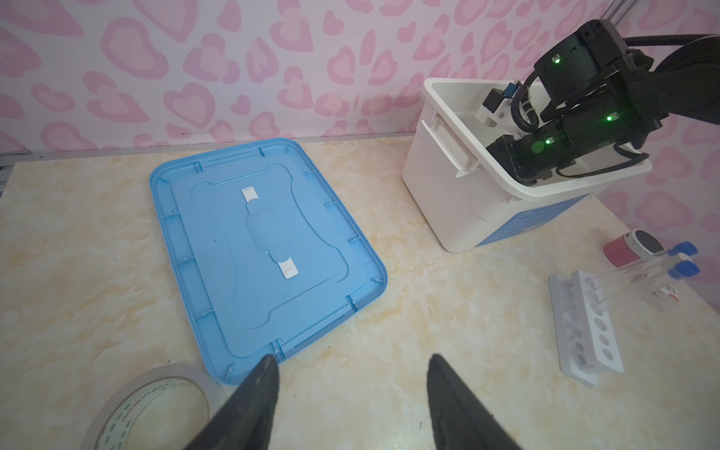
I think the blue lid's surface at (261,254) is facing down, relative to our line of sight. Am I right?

Nope

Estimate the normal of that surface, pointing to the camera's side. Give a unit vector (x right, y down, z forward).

(0.23, -0.58, -0.78)

